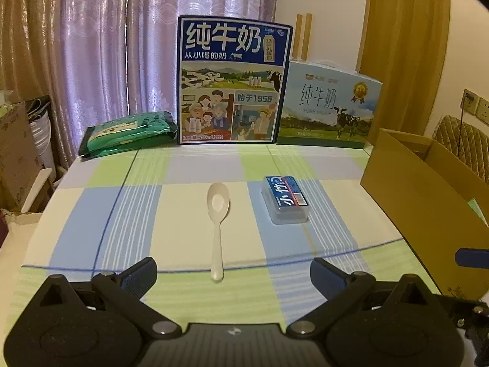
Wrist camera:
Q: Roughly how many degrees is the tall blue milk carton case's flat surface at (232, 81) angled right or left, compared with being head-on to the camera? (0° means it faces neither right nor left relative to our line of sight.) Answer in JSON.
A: {"direction": "right", "degrees": 11}
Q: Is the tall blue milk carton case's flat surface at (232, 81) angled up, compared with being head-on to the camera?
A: No
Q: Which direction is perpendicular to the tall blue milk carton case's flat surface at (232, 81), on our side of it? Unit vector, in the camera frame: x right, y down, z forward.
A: [0.23, 0.58, -0.78]
